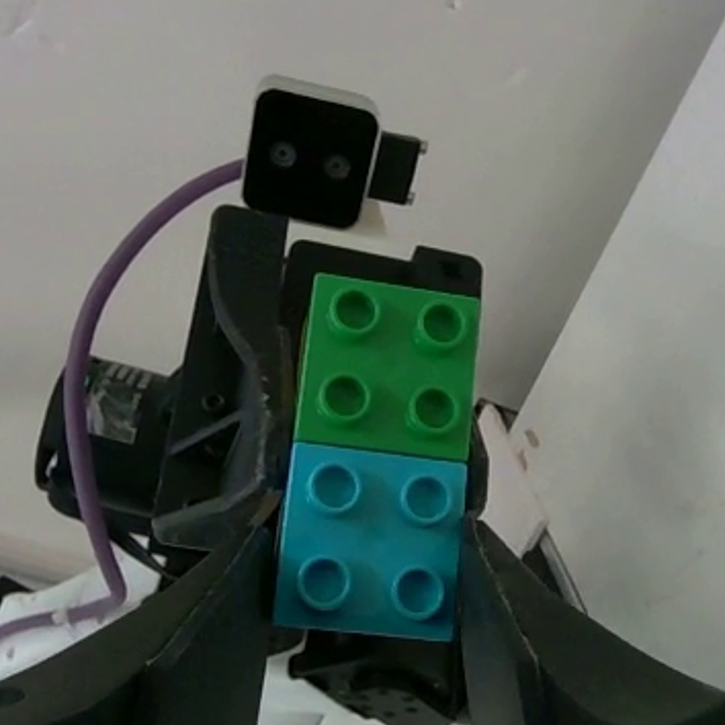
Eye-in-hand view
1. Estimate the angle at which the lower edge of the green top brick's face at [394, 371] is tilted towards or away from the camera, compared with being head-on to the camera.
17 deg towards the camera
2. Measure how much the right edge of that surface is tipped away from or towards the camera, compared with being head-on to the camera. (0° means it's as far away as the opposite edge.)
3 deg away from the camera
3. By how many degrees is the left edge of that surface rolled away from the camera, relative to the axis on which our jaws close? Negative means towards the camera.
-4
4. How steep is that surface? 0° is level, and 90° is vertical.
75 deg
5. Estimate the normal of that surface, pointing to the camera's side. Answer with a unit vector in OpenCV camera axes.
[0.02, -0.31, -0.95]
